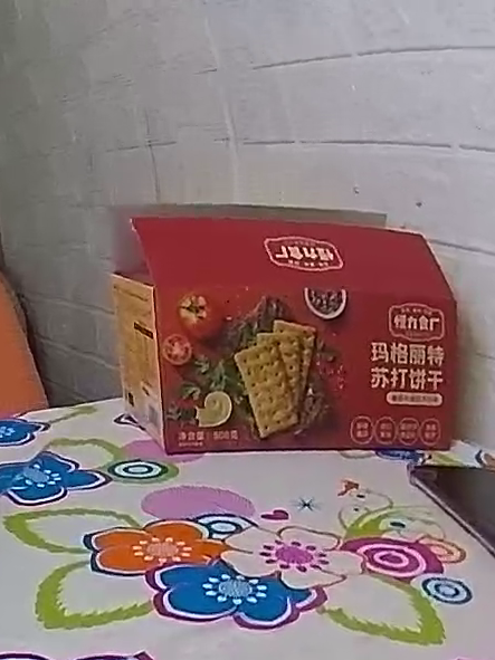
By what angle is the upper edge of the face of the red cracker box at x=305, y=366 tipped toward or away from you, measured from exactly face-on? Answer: toward by 11 deg
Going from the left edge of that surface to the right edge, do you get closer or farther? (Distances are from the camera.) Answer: farther
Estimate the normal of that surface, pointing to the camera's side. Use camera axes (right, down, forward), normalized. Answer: x=0.34, y=0.13, z=-0.93
